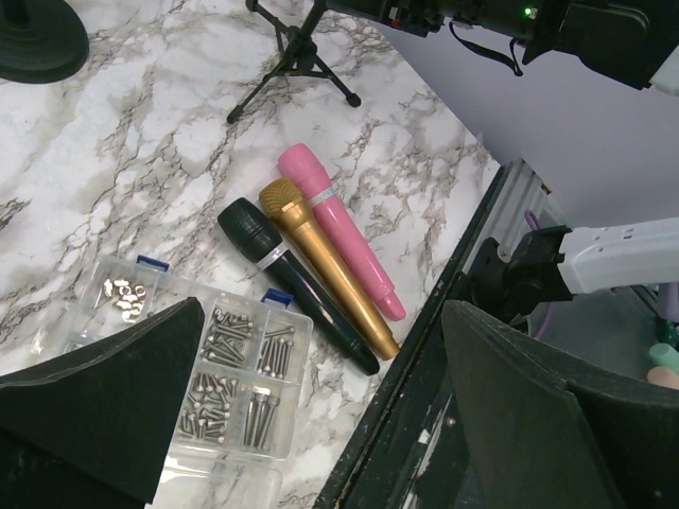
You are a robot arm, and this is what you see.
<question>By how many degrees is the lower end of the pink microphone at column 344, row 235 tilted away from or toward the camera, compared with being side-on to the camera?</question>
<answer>5 degrees away</answer>
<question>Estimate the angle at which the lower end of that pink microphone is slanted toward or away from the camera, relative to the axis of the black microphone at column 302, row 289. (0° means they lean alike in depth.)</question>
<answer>6 degrees toward</answer>
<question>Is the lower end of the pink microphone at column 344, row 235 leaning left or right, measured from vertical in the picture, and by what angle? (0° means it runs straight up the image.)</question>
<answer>33 degrees right</answer>
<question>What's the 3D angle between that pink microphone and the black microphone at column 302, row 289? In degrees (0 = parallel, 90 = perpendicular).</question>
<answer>9 degrees</answer>
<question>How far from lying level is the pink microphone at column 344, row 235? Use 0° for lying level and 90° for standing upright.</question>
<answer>5 degrees</answer>
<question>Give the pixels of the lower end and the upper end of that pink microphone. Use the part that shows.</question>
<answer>column 399, row 320 and column 288, row 149</answer>
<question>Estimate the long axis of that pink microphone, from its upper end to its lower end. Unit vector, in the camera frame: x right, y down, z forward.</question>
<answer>[0.54, 0.83, 0.11]</answer>
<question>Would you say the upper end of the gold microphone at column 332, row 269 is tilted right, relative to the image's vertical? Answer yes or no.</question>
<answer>no</answer>
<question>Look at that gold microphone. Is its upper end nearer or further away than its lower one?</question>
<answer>nearer</answer>
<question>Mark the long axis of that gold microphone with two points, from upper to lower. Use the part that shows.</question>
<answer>column 270, row 183 and column 395, row 355</answer>
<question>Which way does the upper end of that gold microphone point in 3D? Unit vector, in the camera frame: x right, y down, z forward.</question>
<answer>[-0.58, -0.81, -0.14]</answer>
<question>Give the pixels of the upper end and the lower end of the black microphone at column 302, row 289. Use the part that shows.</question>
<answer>column 227, row 206 and column 377, row 371</answer>
